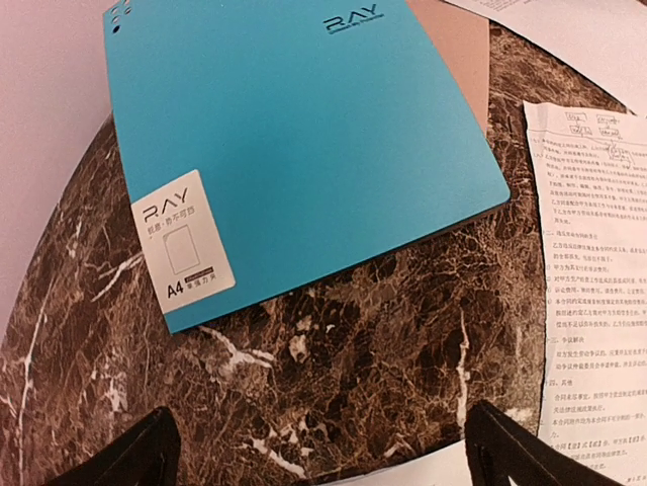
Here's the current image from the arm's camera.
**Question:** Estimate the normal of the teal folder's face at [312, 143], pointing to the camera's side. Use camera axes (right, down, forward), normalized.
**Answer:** [-0.13, -0.07, -0.99]

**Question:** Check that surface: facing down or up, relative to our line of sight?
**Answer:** up

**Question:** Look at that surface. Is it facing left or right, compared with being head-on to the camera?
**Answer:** left

